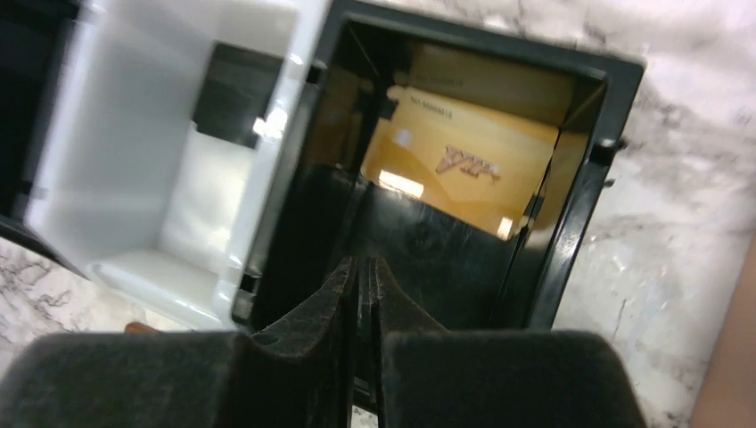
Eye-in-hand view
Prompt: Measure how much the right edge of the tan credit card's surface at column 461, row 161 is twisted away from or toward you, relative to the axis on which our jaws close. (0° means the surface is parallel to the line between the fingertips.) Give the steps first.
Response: Normal (right, down, forward): [-0.24, 0.00, -0.97]
Line between the fingertips: [1.00, -0.01, 0.00]
Result: 14° toward me

